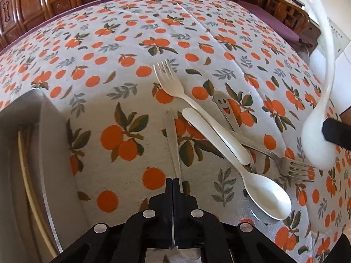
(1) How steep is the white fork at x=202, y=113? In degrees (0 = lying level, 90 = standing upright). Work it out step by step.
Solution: Ends: right x=249, y=163; left x=152, y=66
Axis, left to right (right, down, forward): x=0.61, y=0.70, z=-0.37
Up: x=0.10, y=-0.43, z=-0.90
Result: 5 deg
